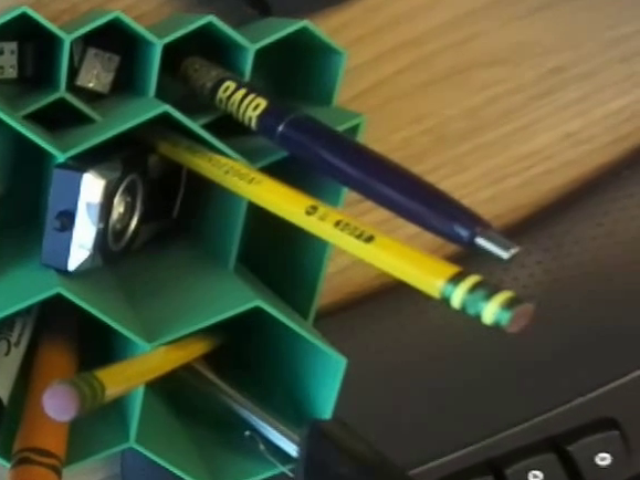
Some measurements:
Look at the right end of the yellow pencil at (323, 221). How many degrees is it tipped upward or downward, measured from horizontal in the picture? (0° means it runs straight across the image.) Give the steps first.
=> Ends: right (527, 323); left (147, 132)
Result: 27° down
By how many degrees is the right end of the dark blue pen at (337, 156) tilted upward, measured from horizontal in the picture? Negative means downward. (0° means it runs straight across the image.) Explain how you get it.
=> Ends: right (512, 256); left (181, 65)
Result: -30
